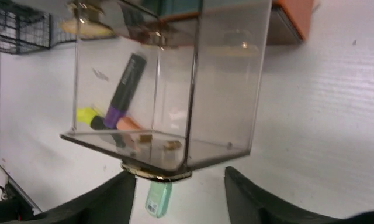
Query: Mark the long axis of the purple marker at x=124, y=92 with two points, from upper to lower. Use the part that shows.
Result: x=141, y=56 and x=108, y=127
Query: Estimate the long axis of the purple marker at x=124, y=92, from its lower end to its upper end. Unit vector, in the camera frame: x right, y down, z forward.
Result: (0.50, -0.83, -0.26)
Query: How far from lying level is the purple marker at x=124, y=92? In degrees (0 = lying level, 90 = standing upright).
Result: 4°
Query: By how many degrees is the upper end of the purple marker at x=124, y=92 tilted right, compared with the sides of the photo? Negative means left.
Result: 25
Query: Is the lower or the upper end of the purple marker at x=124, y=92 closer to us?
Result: the upper end
